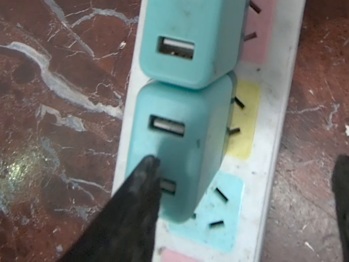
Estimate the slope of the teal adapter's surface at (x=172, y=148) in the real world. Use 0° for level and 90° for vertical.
1°
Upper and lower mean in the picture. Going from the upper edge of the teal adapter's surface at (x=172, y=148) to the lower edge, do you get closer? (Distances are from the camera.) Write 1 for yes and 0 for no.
0
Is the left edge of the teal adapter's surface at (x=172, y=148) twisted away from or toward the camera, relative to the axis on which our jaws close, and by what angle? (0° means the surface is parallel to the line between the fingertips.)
away from the camera by 11°
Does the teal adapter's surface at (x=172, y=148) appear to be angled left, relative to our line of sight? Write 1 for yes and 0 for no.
1
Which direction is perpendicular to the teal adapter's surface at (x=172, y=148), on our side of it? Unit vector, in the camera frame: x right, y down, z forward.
x=-0.37, y=0.35, z=-0.86
